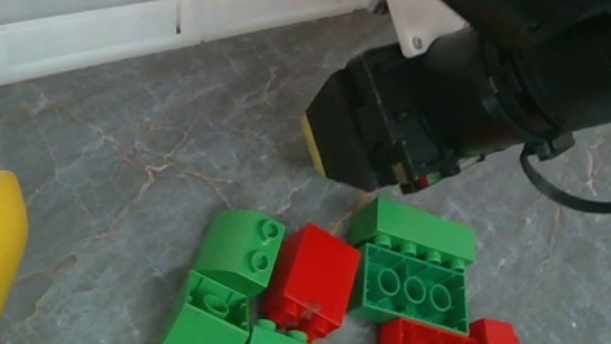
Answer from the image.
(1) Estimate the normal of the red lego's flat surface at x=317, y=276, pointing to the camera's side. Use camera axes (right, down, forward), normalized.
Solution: [0.41, -0.38, -0.83]
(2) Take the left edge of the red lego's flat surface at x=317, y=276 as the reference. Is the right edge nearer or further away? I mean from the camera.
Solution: Further away
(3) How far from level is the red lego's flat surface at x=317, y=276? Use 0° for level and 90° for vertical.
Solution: 1 degree
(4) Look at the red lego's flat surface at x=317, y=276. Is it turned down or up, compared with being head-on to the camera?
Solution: Up
